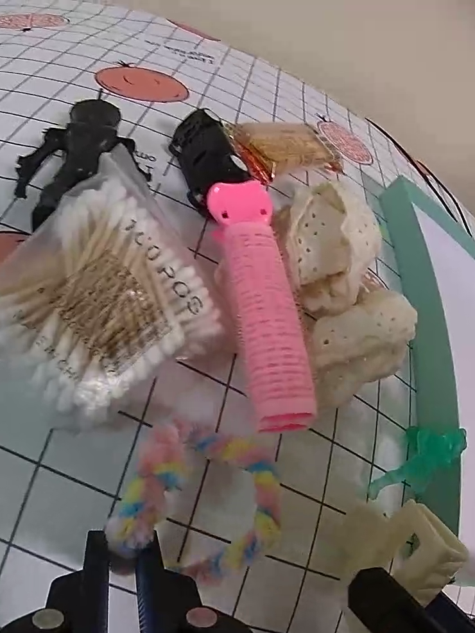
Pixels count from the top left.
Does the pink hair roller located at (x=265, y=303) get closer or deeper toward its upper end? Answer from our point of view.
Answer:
deeper
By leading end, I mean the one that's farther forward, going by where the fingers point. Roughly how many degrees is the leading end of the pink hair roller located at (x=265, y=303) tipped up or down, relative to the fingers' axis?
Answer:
up by 60 deg
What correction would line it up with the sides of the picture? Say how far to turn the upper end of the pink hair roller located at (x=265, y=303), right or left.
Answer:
turn it right by 11 deg
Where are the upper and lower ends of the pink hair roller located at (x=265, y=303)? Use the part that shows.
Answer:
(x=234, y=179) and (x=285, y=431)
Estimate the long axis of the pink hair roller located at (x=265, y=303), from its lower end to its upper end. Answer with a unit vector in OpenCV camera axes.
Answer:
x=-0.11, y=-0.84, z=0.53
